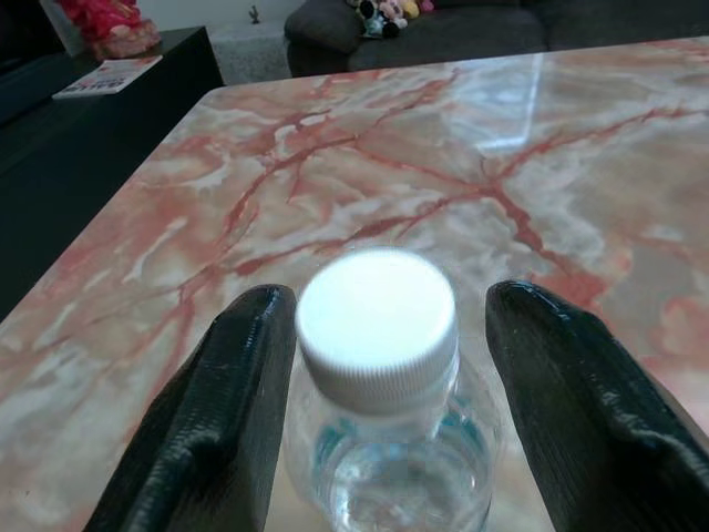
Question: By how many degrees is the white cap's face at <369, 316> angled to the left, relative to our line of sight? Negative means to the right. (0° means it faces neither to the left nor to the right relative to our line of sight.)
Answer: 5

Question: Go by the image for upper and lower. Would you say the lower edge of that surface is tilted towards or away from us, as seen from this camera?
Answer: towards us

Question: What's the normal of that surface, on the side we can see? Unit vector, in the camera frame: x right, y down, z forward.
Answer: [-0.09, -0.74, -0.67]

